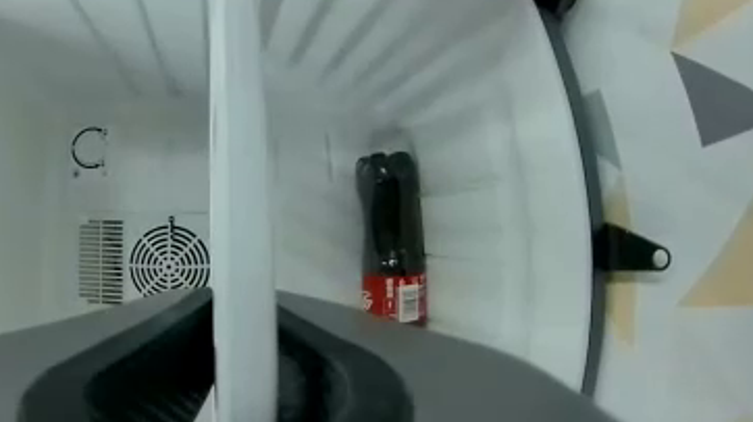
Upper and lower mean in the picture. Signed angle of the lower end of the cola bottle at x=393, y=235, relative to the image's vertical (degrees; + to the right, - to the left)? 3
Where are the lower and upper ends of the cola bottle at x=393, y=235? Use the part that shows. x=395, y=323 and x=386, y=151
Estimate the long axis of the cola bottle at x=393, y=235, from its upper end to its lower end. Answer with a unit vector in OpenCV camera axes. [0.06, 0.99, -0.11]
